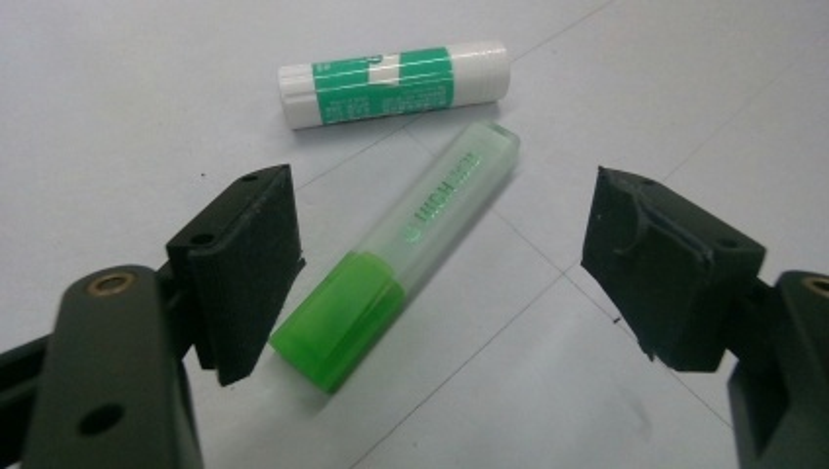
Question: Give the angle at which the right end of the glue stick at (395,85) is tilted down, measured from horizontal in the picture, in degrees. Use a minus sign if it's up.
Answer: -8

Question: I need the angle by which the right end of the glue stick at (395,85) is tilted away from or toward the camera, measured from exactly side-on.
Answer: 9 degrees away.

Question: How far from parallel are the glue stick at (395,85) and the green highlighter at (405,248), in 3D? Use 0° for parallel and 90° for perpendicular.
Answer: 41 degrees.

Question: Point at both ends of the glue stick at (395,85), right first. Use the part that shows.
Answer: (509,69) and (281,101)

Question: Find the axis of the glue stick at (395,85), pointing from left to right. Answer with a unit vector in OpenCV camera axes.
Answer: [0.97, -0.18, 0.13]

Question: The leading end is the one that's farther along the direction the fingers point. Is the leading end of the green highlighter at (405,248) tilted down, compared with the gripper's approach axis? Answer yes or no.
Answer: No.

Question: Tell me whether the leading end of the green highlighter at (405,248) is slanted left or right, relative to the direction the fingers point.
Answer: Right.

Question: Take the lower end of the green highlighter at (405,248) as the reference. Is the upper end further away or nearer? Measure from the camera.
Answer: Further away.

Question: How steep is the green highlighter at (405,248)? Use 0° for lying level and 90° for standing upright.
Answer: 0 degrees.

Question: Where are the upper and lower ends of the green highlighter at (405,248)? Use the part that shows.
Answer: (506,128) and (301,372)

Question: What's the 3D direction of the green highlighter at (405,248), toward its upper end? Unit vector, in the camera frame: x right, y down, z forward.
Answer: [0.59, -0.70, 0.40]

